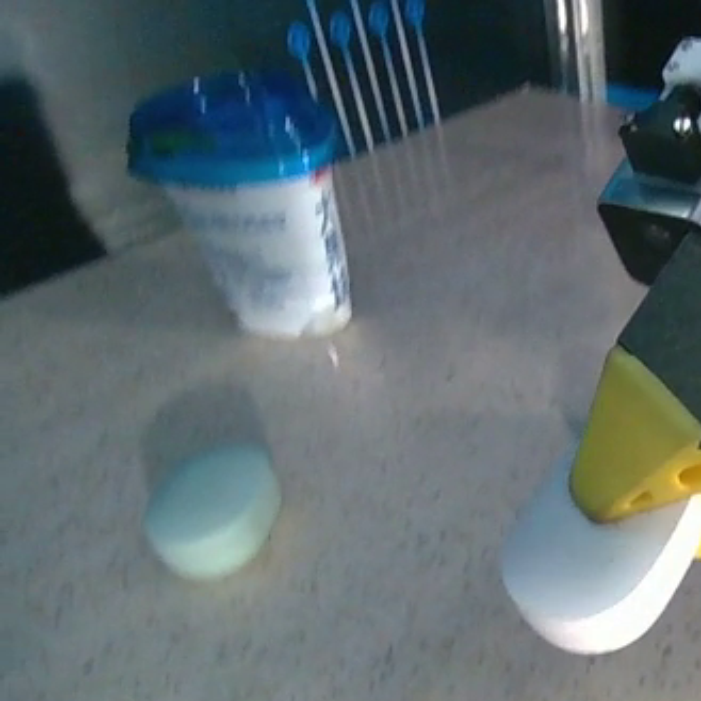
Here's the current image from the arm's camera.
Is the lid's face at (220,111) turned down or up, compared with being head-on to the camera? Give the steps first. Normal (right, down, forward): [-0.17, -0.75, -0.64]
Result: up
